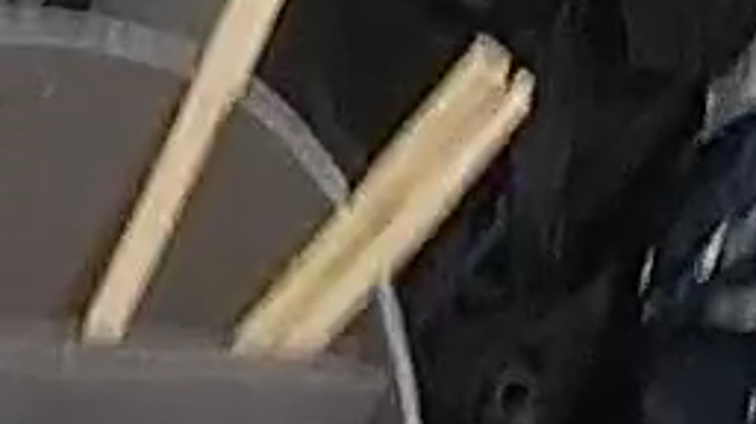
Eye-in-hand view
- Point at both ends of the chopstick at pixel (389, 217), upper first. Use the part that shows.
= (519, 65) and (255, 367)
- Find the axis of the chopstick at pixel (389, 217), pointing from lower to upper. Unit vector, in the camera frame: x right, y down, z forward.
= x=0.66, y=-0.72, z=-0.22
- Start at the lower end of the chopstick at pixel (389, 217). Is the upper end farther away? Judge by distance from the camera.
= no
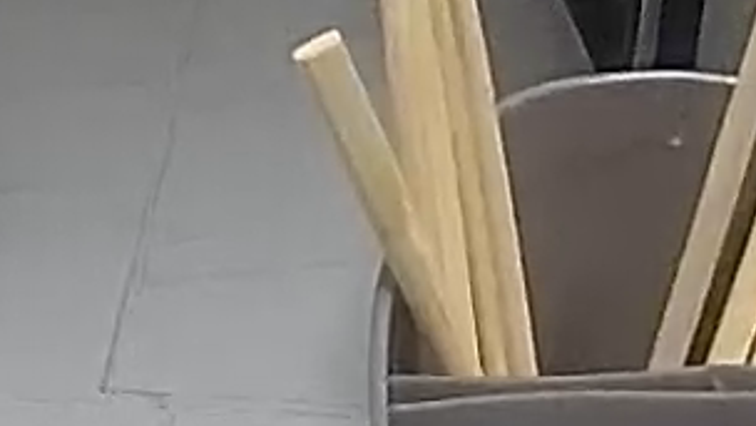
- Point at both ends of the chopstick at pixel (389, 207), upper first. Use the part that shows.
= (312, 37) and (464, 378)
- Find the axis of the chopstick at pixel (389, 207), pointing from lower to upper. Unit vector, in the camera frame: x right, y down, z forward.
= x=-0.34, y=-0.76, z=-0.56
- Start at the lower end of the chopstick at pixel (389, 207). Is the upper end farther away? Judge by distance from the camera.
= no
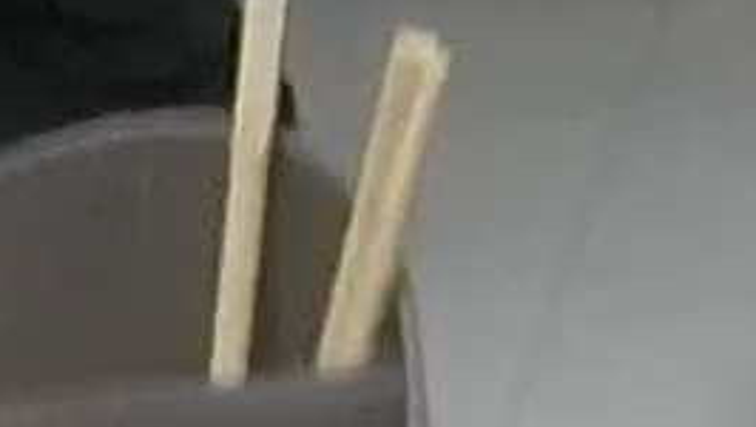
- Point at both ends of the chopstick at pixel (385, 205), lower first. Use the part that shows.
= (340, 379) and (429, 31)
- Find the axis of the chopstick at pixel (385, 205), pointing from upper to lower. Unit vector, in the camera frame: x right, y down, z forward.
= x=-0.23, y=0.89, z=0.40
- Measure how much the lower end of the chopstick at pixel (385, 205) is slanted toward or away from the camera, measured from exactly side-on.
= away by 23 degrees
